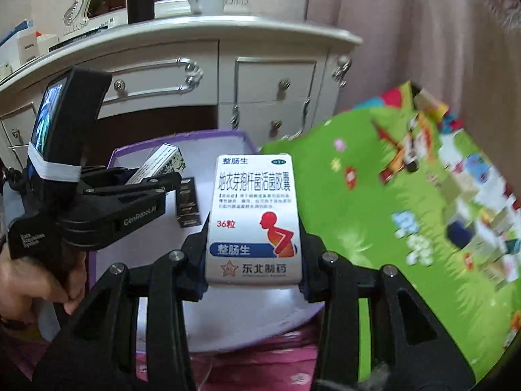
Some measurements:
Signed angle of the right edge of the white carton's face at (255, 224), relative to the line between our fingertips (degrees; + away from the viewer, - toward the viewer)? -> -1
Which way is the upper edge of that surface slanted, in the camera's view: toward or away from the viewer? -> away from the viewer
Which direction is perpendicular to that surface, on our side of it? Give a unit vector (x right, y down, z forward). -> x=0.01, y=-0.44, z=-0.90
